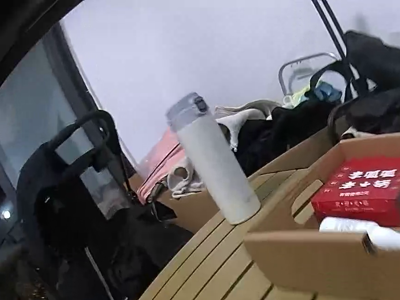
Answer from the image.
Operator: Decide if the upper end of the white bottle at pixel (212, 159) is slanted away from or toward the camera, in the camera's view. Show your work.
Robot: Ends: upper (181, 98); lower (246, 220)
Axis, lower to upper (right, down, forward): (-0.49, -0.86, -0.11)
Result: toward
